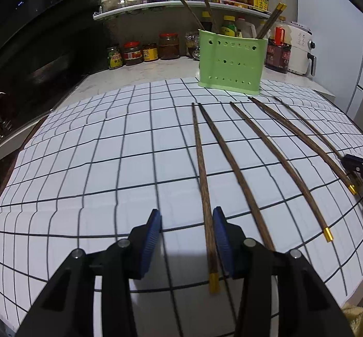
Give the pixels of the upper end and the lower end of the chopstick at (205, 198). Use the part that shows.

(192, 103) and (214, 293)

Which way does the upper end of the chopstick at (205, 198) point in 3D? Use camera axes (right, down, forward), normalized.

[-0.02, -0.75, 0.66]

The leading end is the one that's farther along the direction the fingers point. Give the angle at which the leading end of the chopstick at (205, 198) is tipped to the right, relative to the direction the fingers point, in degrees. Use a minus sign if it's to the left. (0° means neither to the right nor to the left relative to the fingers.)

-2

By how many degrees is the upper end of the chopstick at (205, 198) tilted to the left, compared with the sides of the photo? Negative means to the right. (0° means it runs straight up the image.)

7

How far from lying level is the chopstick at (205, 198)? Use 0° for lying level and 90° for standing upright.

0°.

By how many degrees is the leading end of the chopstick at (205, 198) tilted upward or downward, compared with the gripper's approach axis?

35° up.

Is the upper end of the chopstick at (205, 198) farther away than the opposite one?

Yep.

